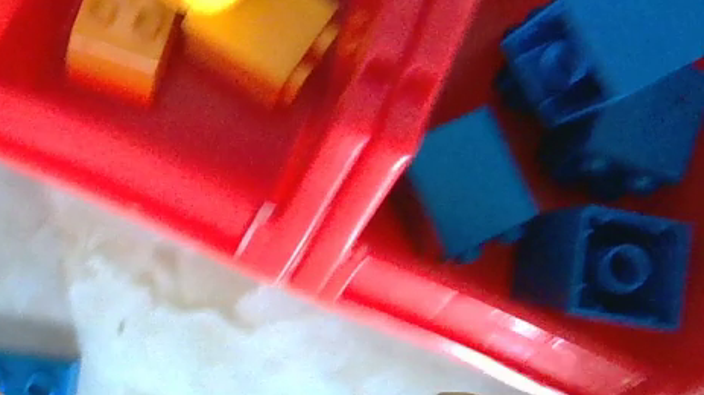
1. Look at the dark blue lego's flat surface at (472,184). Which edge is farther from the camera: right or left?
right
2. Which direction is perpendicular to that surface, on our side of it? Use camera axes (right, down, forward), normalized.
(0.23, -0.08, -0.97)
